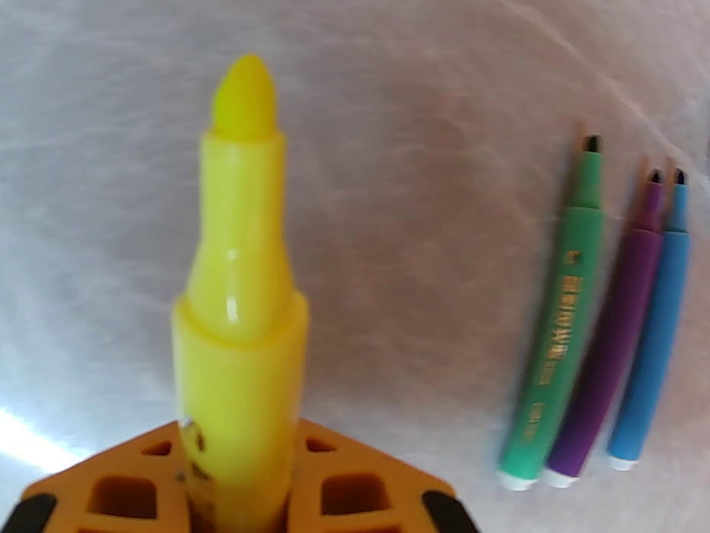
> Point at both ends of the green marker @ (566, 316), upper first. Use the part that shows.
(588, 135) and (511, 489)
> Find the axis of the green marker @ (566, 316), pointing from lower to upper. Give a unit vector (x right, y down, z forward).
x=0.21, y=-0.98, z=0.02
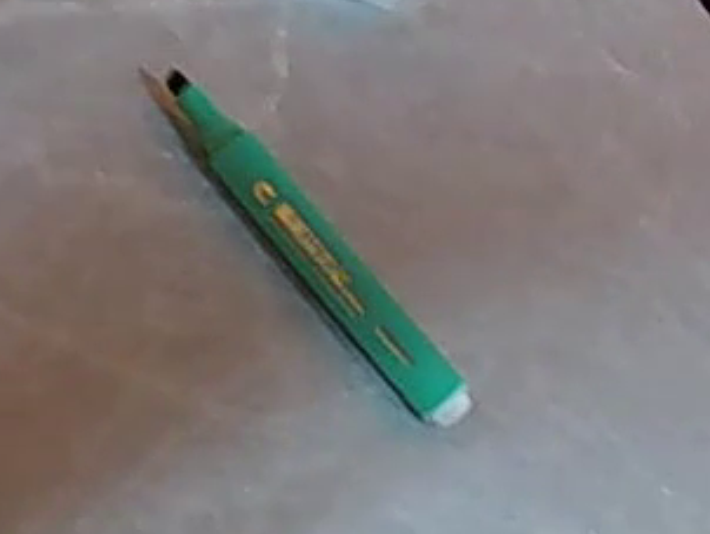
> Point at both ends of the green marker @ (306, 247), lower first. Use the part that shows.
(455, 421) and (160, 71)
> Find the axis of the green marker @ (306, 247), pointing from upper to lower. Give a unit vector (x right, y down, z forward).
x=0.65, y=0.76, z=0.00
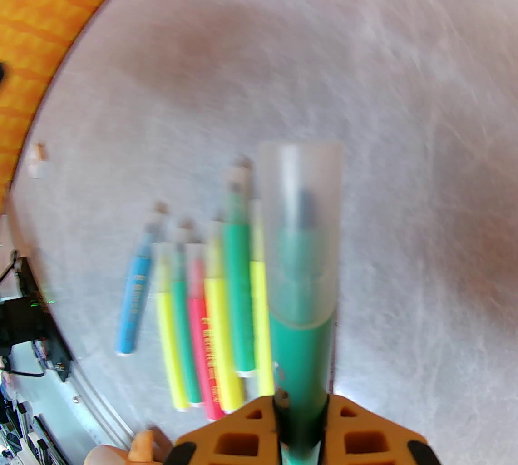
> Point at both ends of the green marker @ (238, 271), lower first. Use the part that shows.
(245, 377) and (236, 165)
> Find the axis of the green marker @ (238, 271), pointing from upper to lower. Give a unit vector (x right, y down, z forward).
x=0.04, y=0.99, z=-0.16
